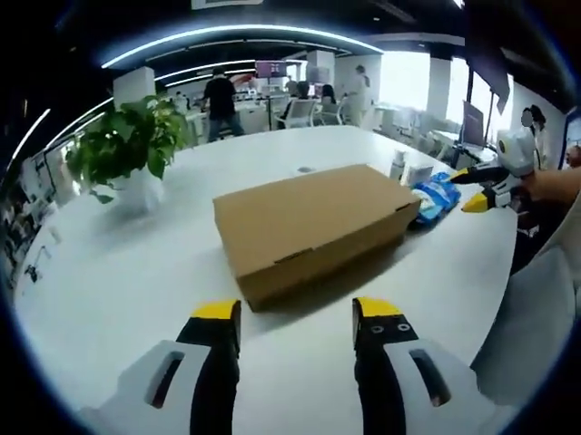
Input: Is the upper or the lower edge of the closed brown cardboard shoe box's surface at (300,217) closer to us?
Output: the lower edge
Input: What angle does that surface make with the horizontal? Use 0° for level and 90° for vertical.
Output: 1°
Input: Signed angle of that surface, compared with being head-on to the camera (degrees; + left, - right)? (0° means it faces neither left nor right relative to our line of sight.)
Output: 0
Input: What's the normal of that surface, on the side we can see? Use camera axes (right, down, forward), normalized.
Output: [-0.03, -0.78, -0.63]
